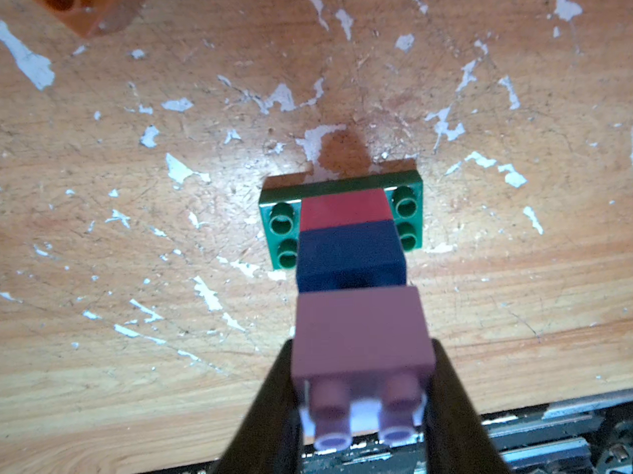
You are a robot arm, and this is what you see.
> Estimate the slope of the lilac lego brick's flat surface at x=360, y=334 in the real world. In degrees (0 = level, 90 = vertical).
80 deg
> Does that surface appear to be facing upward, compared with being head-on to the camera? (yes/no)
yes
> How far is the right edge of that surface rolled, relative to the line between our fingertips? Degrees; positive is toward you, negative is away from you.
2
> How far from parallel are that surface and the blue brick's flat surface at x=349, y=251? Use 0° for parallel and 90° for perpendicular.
6 deg
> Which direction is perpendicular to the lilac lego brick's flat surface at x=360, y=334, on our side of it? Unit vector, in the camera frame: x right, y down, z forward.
[-0.11, -0.67, -0.73]
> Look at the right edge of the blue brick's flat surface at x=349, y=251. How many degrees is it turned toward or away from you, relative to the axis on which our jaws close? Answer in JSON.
{"direction": "toward", "degrees": 4}
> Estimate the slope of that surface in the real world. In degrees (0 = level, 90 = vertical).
86 deg
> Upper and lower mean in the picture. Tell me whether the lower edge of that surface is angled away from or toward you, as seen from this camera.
toward
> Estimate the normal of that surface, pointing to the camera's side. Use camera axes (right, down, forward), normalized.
[-0.14, -0.73, -0.67]
